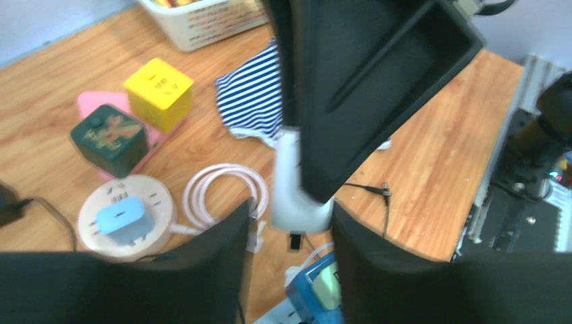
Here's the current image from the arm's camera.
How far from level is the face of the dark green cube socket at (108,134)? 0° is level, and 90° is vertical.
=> 12 degrees
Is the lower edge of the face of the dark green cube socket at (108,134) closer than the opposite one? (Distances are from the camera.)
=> yep
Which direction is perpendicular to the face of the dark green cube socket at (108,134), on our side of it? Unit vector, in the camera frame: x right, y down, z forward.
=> [0.28, -0.42, -0.87]
